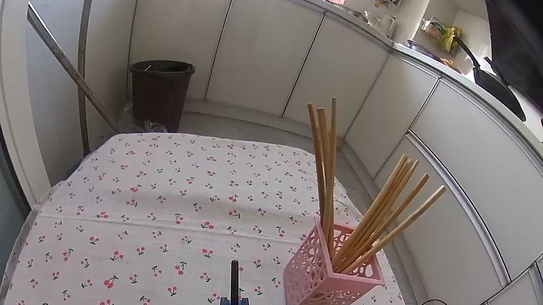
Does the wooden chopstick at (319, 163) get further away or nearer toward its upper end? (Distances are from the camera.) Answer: nearer
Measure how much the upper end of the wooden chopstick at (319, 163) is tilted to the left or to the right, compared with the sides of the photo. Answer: left by 6 degrees
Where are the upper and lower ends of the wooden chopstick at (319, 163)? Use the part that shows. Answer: (310, 103) and (323, 224)
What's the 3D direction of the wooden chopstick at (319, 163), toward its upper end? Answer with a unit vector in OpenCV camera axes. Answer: x=-0.15, y=-0.98, z=-0.12
